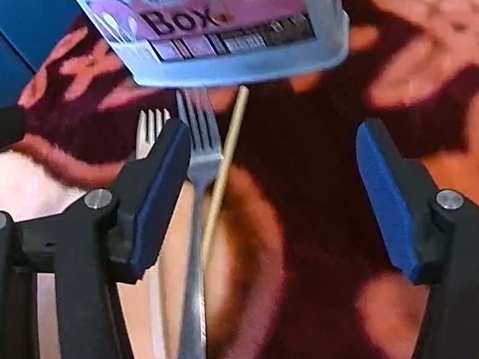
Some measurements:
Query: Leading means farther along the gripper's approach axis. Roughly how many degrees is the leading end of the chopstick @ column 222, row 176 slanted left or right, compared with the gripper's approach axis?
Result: 10 degrees right.
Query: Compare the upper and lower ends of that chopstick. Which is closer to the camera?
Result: Lower.
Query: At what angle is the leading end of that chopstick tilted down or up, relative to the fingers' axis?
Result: 30 degrees up.
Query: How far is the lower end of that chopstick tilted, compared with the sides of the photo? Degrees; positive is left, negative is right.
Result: 14
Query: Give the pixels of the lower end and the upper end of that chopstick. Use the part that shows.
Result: column 201, row 265 and column 245, row 86
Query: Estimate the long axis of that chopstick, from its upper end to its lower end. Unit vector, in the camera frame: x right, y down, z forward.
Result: [-0.20, 0.91, -0.36]
